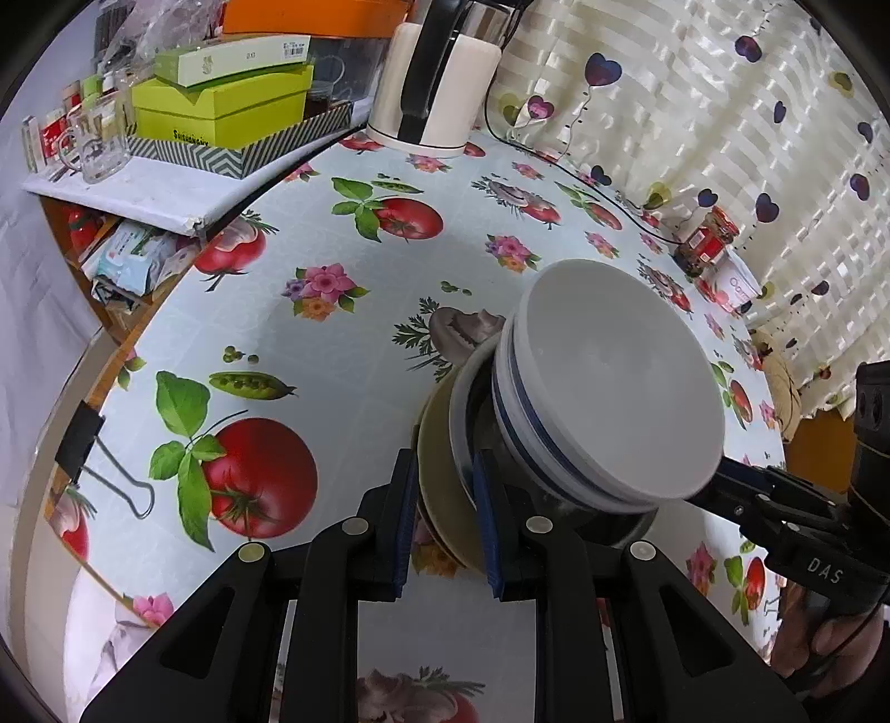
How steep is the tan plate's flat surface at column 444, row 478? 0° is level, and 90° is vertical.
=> 6°
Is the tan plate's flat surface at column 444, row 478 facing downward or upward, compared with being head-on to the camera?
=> Upward
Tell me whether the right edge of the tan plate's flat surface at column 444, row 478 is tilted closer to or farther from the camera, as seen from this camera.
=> Farther from the camera
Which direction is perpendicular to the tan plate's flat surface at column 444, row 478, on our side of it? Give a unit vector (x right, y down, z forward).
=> x=0.21, y=-0.46, z=-0.86
